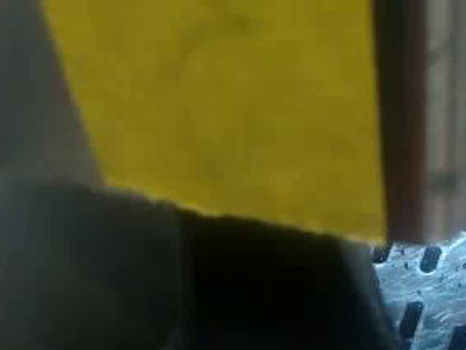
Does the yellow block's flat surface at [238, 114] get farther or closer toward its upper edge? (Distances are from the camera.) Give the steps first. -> Normal (right, down, forward): x=-0.45, y=0.48, z=-0.75
Result: Closer
